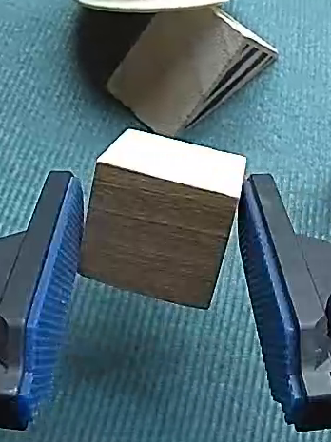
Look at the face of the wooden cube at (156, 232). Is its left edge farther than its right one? yep
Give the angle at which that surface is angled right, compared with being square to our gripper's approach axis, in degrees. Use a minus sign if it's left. -13
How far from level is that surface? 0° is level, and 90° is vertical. 51 deg
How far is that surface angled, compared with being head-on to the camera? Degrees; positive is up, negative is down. -23
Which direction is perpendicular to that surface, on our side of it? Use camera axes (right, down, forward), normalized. x=-0.19, y=0.37, z=-0.91
